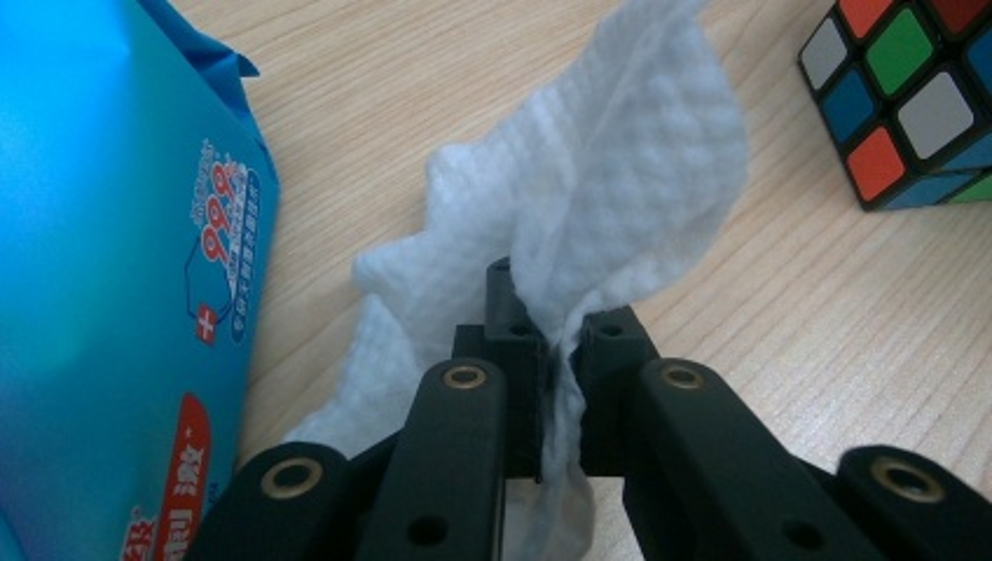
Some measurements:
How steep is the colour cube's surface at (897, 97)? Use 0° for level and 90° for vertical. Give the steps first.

Normal (right, down, forward): (-0.99, 0.12, -0.08)
Up: (0.01, -0.38, -0.93)
Result: 89 degrees.

